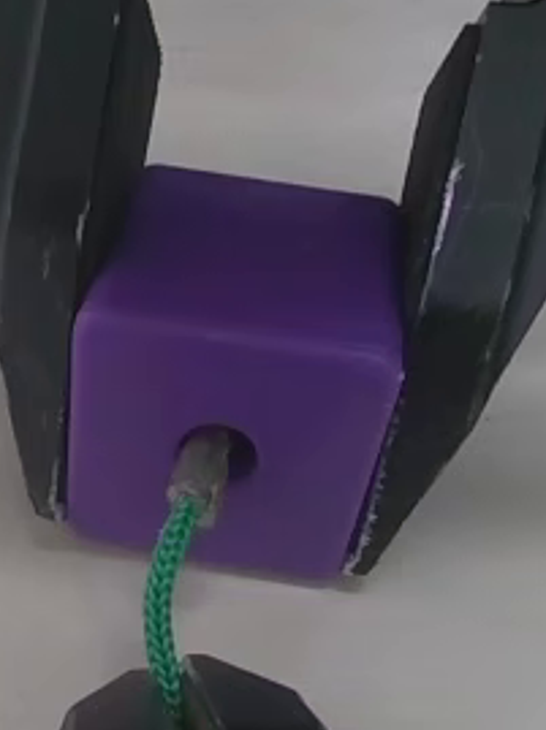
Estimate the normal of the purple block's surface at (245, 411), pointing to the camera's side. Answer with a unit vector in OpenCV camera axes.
[-0.07, 0.53, -0.85]

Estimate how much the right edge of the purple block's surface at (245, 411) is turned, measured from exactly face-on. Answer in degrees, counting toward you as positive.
6

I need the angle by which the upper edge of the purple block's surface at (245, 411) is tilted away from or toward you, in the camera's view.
toward by 34°

